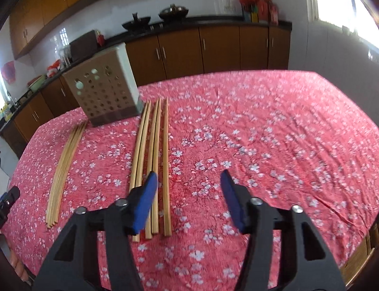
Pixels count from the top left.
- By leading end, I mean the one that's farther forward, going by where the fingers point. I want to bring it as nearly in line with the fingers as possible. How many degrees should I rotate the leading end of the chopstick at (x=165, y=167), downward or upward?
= turn it 29 deg downward
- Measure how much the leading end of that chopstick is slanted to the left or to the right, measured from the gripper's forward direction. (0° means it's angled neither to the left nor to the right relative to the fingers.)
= 7 deg to the left
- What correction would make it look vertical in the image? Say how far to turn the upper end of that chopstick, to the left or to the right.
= 0 deg
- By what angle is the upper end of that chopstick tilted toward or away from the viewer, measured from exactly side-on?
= 45 deg away from the viewer
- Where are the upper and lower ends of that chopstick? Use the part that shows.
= (x=167, y=98) and (x=168, y=236)
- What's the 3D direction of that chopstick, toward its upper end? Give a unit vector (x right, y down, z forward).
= (-0.11, -0.73, 0.68)
